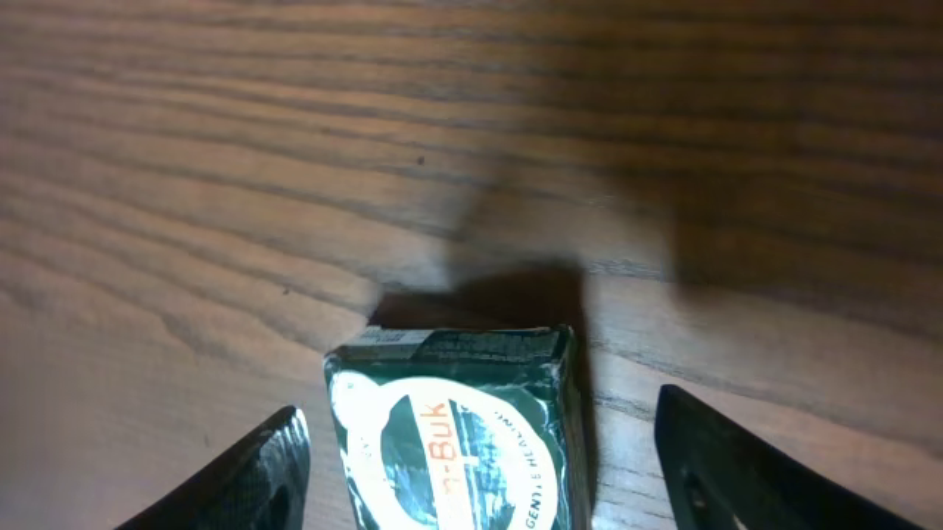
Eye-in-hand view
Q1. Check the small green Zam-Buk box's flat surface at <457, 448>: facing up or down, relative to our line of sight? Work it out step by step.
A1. Normal (right, down, forward): (-0.27, 0.23, -0.93)
Result: Down

